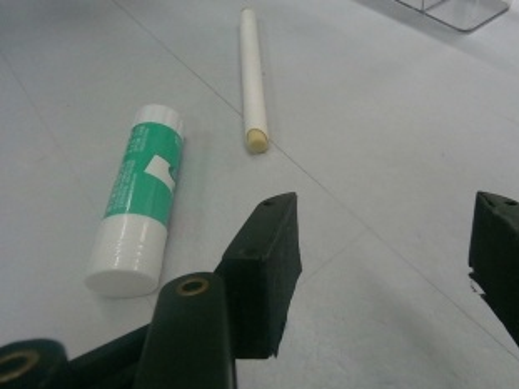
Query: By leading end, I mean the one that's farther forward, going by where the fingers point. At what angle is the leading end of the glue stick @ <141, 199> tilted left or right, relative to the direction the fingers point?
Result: left by 10 degrees
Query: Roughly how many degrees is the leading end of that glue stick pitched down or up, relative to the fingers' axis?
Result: up by 37 degrees
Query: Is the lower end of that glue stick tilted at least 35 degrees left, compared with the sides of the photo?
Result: no
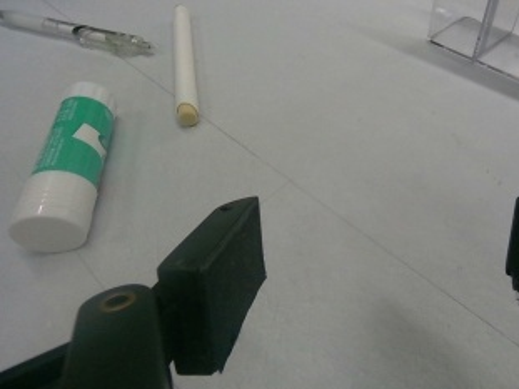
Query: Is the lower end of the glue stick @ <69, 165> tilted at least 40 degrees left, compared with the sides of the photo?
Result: no
